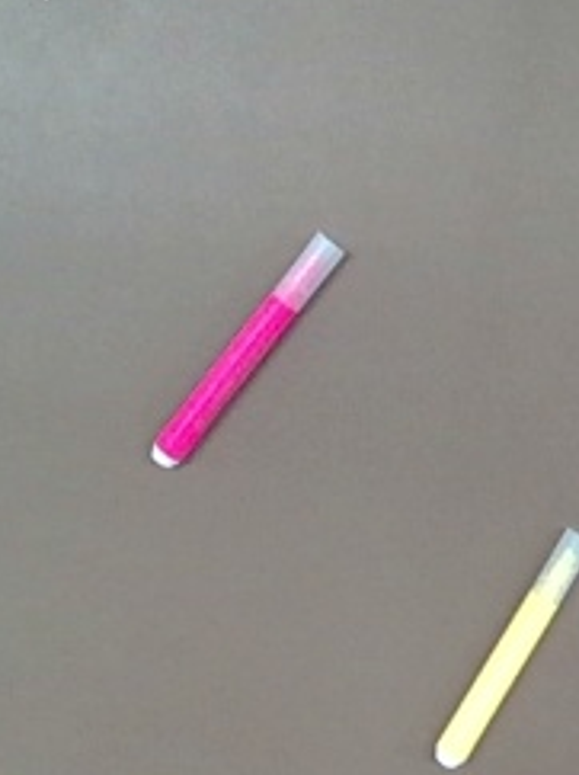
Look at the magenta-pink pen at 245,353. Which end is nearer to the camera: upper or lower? Upper.
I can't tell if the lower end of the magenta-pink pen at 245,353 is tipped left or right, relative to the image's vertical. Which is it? Left.
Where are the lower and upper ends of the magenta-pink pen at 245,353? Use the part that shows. 158,463 and 333,242
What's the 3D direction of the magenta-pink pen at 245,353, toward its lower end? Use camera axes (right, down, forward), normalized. [-0.62, 0.77, 0.15]
